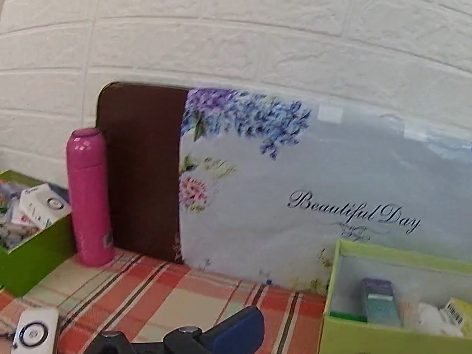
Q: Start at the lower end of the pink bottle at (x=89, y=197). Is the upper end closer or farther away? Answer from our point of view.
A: Closer.
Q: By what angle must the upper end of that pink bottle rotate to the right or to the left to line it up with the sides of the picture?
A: Turn it 3 degrees to the right.
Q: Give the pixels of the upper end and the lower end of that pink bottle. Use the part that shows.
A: (x=88, y=127) and (x=96, y=266)
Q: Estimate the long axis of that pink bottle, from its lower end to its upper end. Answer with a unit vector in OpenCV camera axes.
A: [0.12, -0.94, -0.33]
